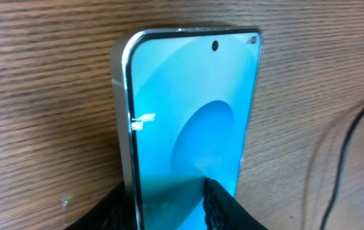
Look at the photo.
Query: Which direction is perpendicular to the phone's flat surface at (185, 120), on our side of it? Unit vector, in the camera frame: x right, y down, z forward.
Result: (0.57, 0.31, -0.76)
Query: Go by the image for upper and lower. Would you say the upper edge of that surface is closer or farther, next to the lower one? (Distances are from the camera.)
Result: closer
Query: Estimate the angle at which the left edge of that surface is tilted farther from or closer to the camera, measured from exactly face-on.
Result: closer by 38°
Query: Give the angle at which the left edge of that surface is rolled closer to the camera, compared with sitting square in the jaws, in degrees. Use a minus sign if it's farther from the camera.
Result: 33
